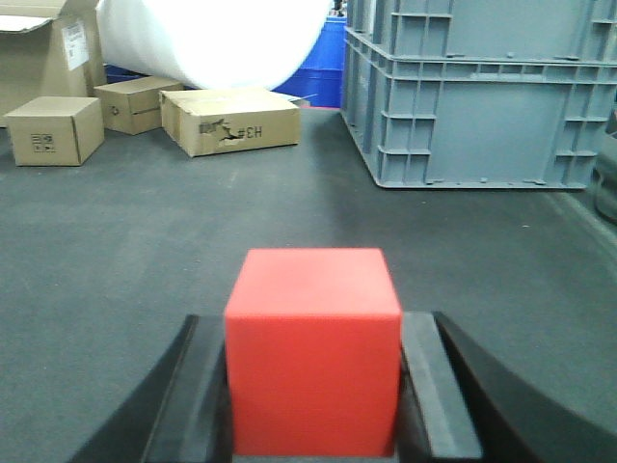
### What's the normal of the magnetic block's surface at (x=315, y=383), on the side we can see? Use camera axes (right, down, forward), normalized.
(0.01, 0.43, -0.90)

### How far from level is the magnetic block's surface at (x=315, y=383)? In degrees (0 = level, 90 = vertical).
87 deg

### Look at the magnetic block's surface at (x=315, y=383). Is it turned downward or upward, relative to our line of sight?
Downward

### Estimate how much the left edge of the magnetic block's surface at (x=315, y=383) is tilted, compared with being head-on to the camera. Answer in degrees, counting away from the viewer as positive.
-2

